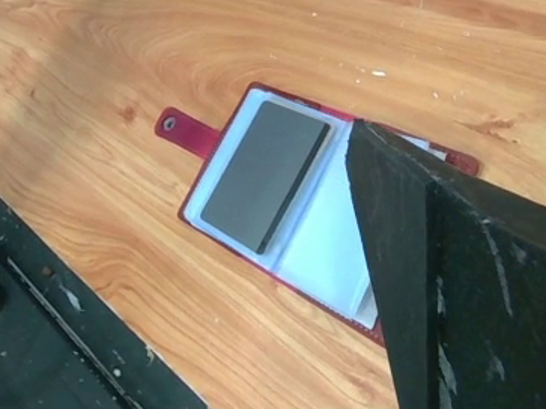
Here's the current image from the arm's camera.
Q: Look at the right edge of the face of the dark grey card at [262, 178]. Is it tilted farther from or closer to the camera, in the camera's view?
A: Closer
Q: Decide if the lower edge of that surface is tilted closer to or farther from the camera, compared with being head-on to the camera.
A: Closer
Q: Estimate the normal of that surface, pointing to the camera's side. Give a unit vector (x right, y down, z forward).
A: (-0.46, -0.31, -0.83)
